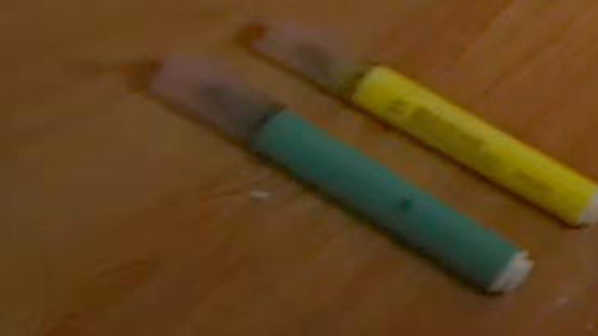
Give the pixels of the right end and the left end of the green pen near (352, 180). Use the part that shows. (521, 282) and (160, 63)
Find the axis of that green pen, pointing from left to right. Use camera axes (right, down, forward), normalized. (0.75, 0.59, -0.31)
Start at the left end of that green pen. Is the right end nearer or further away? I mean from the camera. Nearer.
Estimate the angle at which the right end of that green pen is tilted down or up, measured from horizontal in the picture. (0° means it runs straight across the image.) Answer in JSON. {"direction": "down", "degrees": 31}
